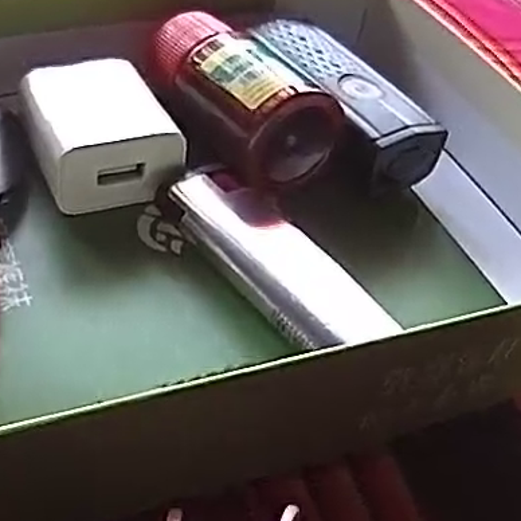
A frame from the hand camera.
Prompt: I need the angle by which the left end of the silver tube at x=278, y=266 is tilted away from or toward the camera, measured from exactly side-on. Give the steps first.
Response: Ends: left x=176, y=178; right x=379, y=355
Axis, right to left (right, down, forward): x=-0.65, y=-0.57, z=0.50
Result: 29° away

